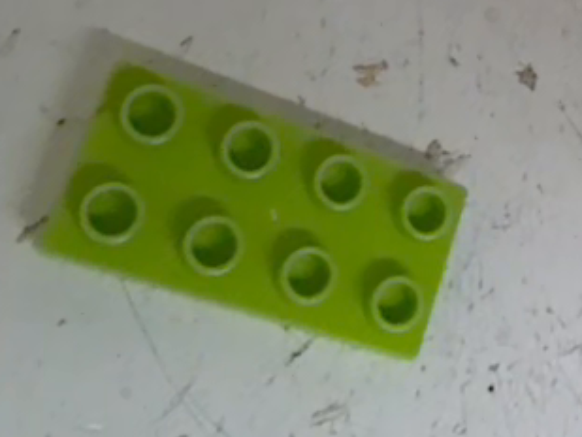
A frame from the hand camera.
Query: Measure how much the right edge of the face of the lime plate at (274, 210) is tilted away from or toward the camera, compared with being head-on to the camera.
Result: Away by 11 deg
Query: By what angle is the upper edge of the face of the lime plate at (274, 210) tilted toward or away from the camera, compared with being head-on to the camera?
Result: Away by 5 deg
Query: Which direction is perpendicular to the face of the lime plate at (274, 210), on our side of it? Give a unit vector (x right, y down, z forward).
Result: x=0.19, y=-0.08, z=-0.98
